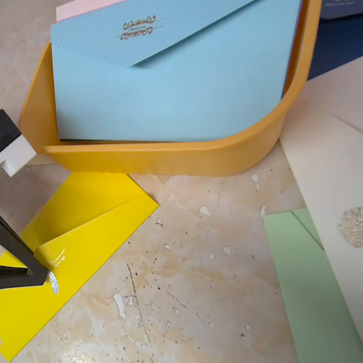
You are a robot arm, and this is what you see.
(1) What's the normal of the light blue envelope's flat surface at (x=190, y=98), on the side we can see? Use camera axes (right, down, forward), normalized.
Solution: (-0.32, 0.27, -0.91)
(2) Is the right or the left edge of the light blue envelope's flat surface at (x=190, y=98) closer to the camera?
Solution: Right.
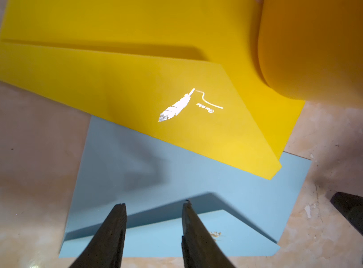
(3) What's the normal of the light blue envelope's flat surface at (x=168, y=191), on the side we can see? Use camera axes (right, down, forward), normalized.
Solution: (0.45, 0.23, -0.87)
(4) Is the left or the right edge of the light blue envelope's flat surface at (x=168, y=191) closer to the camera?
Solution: Left.
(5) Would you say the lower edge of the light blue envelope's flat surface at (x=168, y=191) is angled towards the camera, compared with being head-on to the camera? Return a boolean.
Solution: False
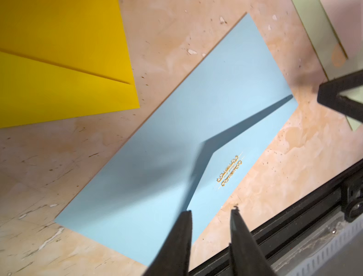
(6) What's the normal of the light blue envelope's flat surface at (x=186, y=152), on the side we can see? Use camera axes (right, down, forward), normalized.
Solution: (0.22, 0.19, -0.96)
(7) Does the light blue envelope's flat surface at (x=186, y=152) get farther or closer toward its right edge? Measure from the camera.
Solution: Farther.
